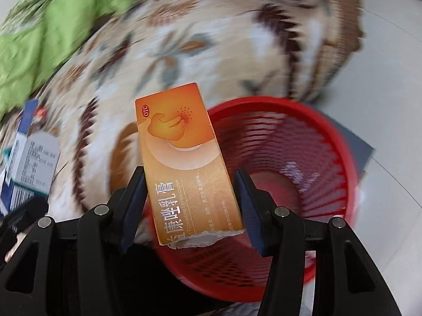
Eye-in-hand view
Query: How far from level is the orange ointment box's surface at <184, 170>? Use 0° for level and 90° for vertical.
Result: 18 degrees.
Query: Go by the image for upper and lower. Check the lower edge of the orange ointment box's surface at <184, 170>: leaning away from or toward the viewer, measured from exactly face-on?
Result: Toward.
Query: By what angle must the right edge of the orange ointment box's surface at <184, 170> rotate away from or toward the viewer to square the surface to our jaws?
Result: Turn it 7 degrees away from the viewer.
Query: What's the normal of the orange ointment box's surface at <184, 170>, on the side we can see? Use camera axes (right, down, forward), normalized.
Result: x=-0.02, y=-0.36, z=-0.93
